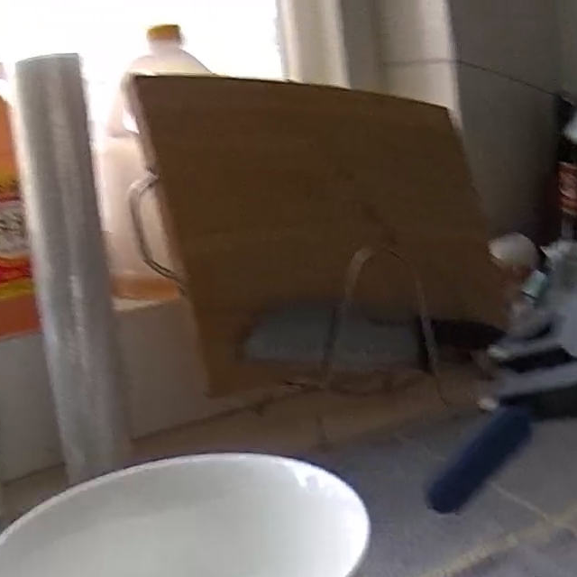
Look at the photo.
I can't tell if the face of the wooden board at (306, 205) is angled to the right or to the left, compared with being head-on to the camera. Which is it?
Right.
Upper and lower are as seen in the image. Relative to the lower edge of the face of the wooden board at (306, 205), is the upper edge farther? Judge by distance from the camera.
Yes.
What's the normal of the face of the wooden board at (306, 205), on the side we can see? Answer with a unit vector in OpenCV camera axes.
x=0.56, y=-0.26, z=-0.79
